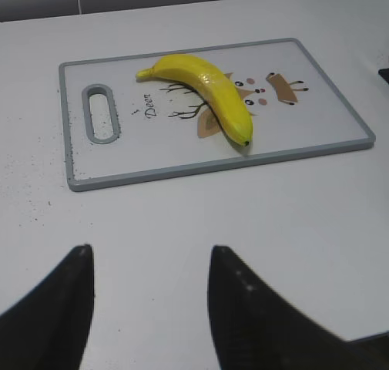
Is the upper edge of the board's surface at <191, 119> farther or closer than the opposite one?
farther
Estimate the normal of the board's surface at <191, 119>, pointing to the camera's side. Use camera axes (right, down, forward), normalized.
x=0.08, y=-0.60, z=-0.80
